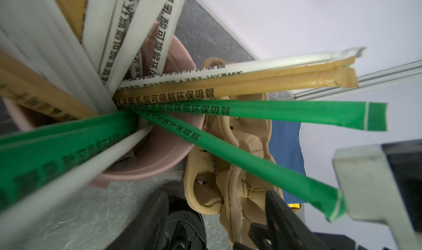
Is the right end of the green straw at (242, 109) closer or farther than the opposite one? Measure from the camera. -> Closer.
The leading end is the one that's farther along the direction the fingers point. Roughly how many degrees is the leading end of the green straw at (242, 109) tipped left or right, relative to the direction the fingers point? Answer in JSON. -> {"direction": "left", "degrees": 71}
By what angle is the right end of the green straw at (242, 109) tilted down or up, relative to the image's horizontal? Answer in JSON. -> {"direction": "down", "degrees": 2}
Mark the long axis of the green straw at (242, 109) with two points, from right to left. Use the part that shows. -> (388, 114) and (135, 105)
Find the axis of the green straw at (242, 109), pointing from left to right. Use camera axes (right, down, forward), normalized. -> (0.94, 0.07, -0.33)
